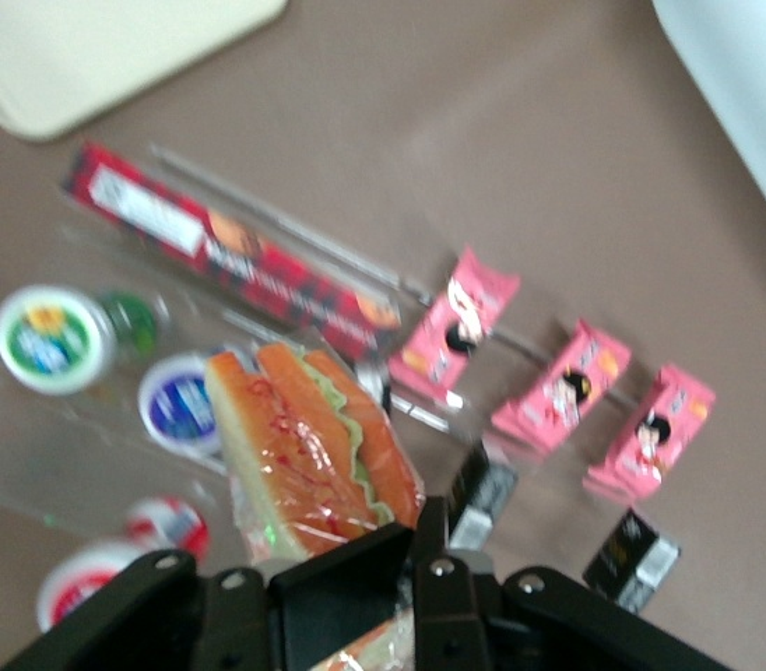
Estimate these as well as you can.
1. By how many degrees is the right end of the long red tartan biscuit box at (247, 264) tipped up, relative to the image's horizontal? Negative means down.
-28
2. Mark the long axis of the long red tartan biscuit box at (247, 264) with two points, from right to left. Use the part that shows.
(391, 341) and (69, 169)
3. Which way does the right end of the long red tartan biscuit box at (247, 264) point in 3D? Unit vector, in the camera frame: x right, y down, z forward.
(0.88, 0.47, 0.05)
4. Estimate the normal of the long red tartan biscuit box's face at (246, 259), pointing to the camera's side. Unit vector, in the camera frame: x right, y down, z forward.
(-0.01, 0.12, -0.99)
